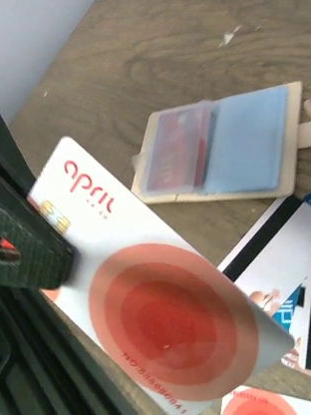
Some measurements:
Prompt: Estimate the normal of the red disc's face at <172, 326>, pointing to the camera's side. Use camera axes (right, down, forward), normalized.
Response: (-0.37, 0.35, -0.86)

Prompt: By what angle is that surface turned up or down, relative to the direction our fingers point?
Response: Up by 8 degrees

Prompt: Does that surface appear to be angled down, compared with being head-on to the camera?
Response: Yes

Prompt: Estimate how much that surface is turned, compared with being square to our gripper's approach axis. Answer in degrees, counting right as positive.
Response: -22

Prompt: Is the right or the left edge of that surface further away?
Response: The left edge

